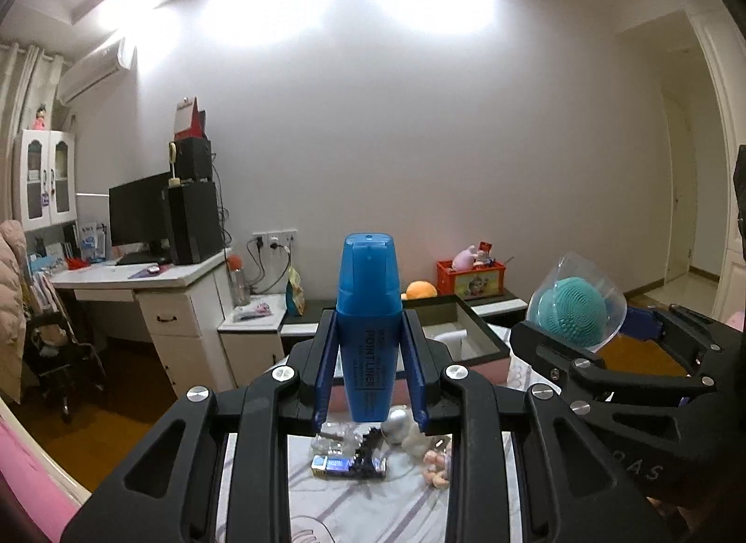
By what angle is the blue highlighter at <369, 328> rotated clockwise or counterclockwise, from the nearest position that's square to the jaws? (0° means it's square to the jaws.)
1 deg counterclockwise
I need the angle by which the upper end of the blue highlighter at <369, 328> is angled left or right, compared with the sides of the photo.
0 deg
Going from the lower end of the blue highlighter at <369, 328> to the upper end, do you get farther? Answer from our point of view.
No
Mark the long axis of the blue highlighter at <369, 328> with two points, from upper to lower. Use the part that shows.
<369, 233> and <368, 422>
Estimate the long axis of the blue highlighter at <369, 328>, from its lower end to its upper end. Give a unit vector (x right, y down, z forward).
x=0.01, y=-0.92, z=-0.39
